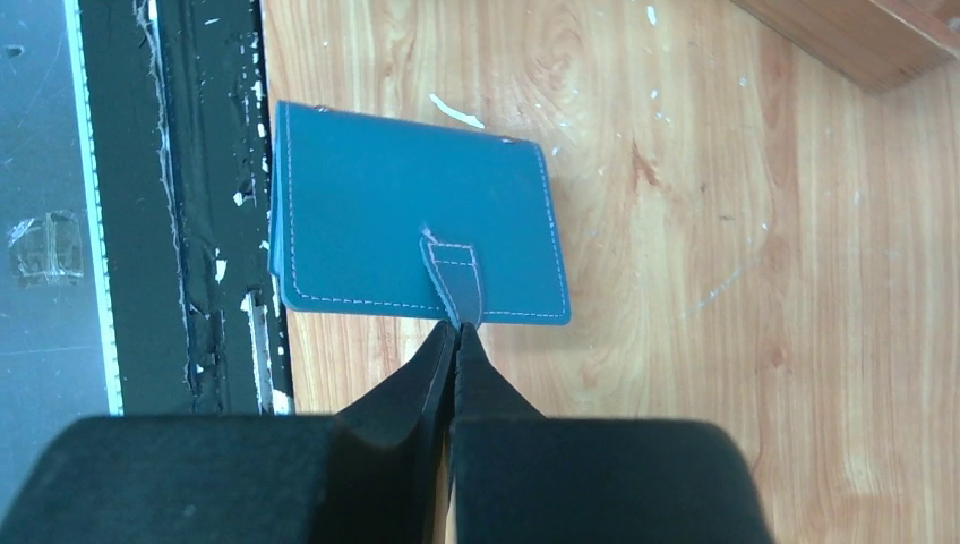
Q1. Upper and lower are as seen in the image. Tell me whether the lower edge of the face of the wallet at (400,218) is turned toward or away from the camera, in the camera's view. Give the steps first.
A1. Normal (right, down, forward): x=0.44, y=-0.43, z=-0.79
Result: toward the camera

